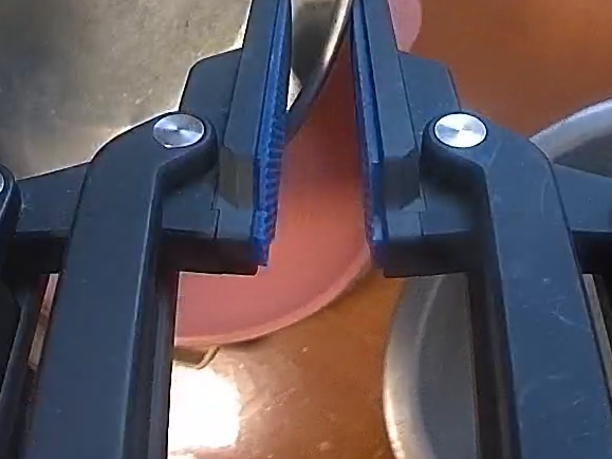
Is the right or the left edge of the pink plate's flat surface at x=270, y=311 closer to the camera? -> the right edge
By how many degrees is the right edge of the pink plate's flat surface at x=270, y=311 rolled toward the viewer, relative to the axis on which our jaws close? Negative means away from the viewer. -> 14
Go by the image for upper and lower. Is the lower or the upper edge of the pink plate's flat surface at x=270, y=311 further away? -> the upper edge
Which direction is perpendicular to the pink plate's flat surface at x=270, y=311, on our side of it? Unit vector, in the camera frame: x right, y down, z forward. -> [-0.26, -0.30, -0.92]
